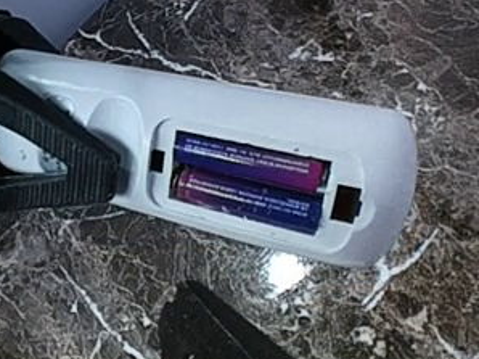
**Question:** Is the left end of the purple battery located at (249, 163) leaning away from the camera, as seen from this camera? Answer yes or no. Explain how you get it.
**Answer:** Ends: left (173, 147); right (326, 179)
Axis, right to left (right, down, forward): [-0.96, -0.22, 0.17]
Result: Yes

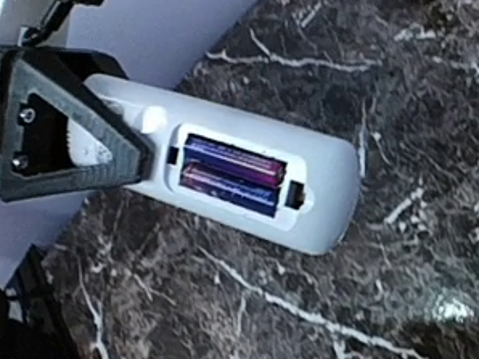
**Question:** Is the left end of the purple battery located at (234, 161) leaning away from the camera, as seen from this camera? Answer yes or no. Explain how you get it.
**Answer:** Ends: left (184, 144); right (283, 178)
Axis, right to left (right, down, forward): [-0.84, -0.30, 0.45]
Result: Yes

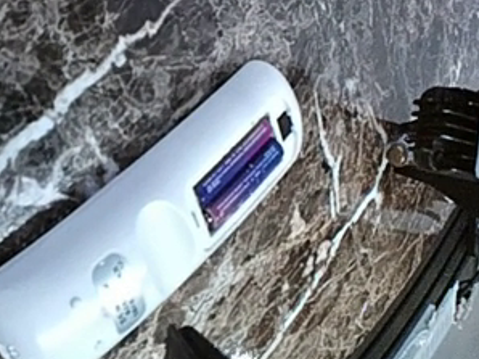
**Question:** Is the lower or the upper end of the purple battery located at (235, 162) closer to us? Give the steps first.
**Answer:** Ends: upper (272, 123); lower (197, 200)
Axis, lower to upper (right, down, forward): [0.57, -0.58, 0.59]
Result: The lower end

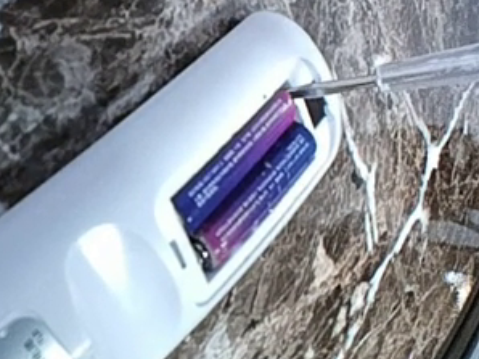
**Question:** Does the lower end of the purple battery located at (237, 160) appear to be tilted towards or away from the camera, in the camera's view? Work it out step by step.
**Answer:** Ends: lower (178, 219); upper (293, 99)
Axis, upper to lower (right, down, forward): [-0.56, 0.57, -0.59]
Result: Towards the camera

